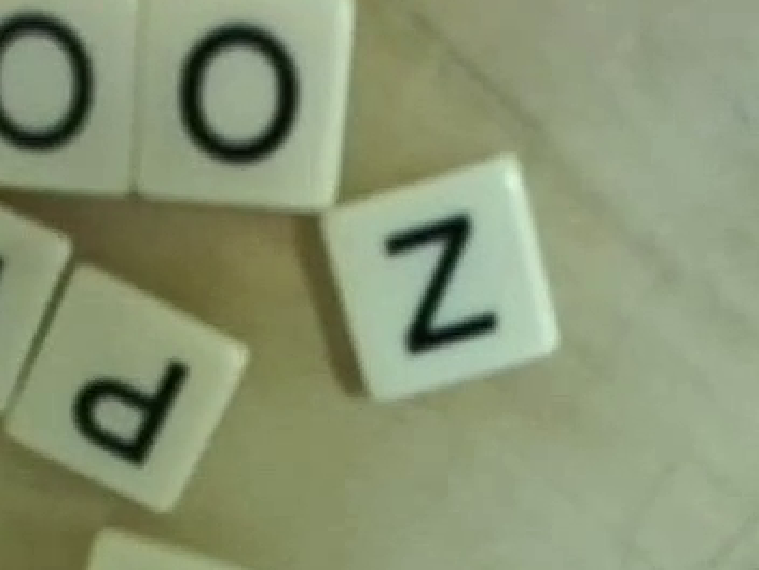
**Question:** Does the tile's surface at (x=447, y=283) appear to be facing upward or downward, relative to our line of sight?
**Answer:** Downward

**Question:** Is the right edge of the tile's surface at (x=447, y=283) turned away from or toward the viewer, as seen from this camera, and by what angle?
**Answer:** Away from the viewer by 4 degrees

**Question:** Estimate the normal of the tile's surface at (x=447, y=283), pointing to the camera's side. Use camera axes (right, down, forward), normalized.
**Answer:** x=0.03, y=0.14, z=-0.99

